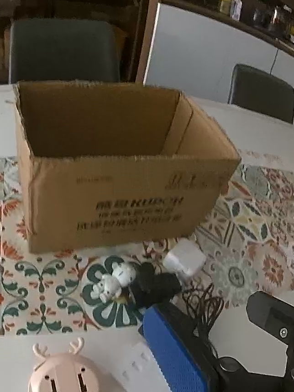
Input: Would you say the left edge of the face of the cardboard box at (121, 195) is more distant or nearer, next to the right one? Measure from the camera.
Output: nearer
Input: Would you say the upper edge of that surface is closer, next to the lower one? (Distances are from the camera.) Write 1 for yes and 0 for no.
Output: 1
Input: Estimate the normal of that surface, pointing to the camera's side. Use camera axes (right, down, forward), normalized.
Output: x=0.33, y=0.75, z=-0.57
